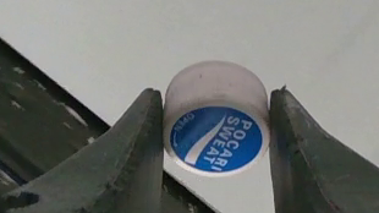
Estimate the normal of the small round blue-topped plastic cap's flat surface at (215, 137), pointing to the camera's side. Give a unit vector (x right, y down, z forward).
x=-0.02, y=0.56, z=-0.83

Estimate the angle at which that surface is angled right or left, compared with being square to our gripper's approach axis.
2° right

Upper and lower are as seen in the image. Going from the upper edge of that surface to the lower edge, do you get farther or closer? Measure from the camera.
Farther

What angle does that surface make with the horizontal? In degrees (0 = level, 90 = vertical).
26°

